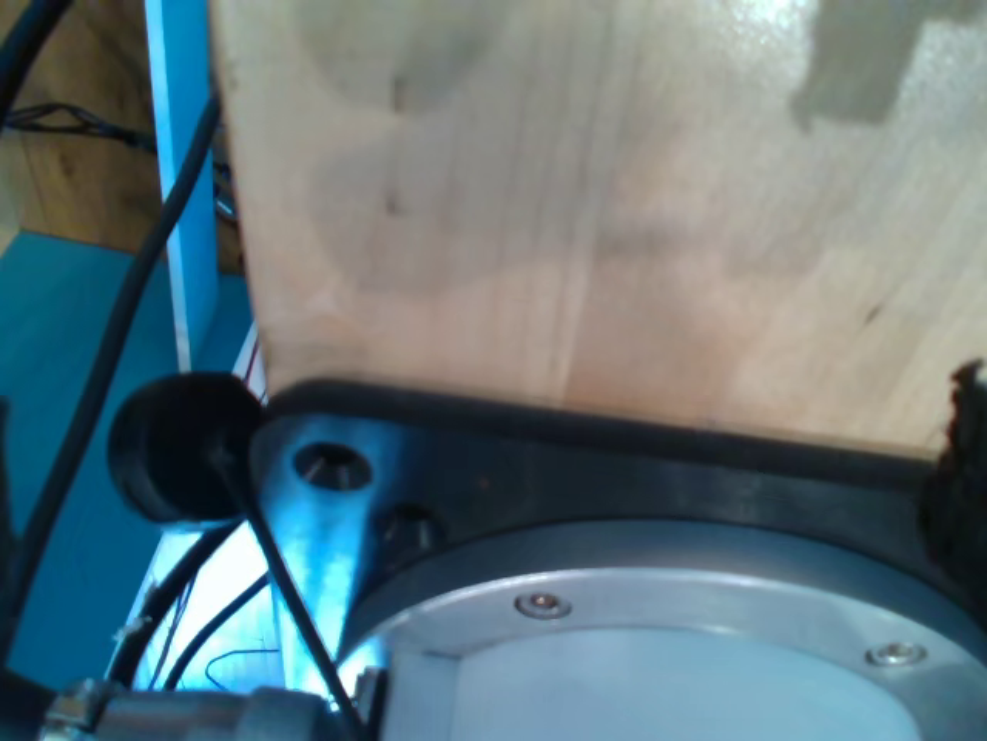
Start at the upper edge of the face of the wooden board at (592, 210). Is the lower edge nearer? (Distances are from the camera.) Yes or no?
No.
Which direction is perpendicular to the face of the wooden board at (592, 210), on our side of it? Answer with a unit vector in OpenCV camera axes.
[-0.09, 0.72, -0.68]
